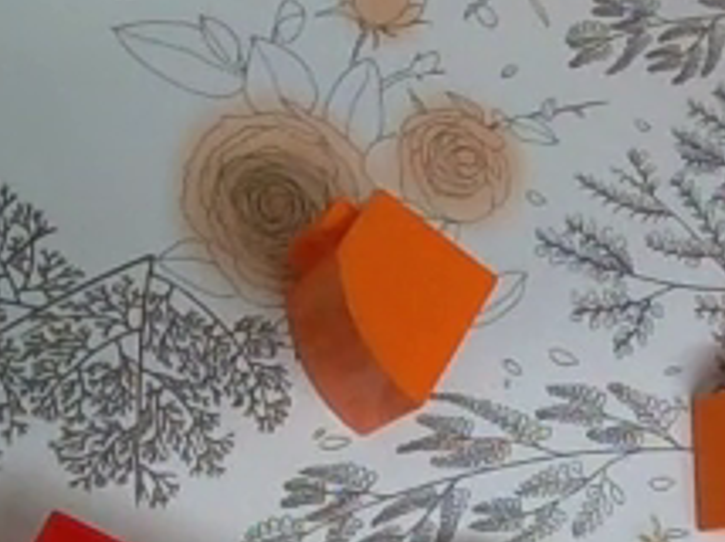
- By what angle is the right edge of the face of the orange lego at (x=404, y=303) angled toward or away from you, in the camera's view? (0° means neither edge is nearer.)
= 22 degrees away from me
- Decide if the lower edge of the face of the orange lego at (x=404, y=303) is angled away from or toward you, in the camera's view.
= toward me
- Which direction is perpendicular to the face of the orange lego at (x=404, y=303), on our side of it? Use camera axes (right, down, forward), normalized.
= (0.33, -0.28, -0.90)
